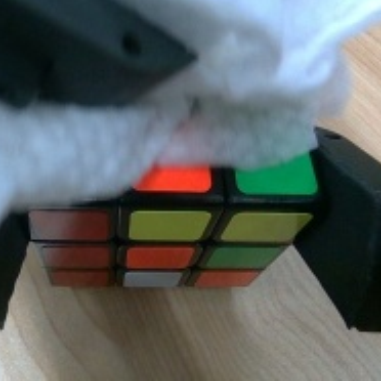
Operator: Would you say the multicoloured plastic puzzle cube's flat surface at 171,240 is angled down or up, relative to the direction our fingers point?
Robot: down
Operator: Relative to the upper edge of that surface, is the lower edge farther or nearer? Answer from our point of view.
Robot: farther
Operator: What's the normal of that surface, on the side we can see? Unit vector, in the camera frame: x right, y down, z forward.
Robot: x=0.08, y=0.89, z=-0.45
